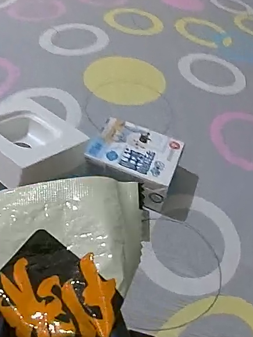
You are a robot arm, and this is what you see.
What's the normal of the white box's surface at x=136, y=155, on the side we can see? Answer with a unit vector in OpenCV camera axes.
x=0.13, y=-0.64, z=-0.75
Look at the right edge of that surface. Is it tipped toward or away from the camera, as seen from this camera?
Away.
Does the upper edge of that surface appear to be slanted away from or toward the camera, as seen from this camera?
Away.
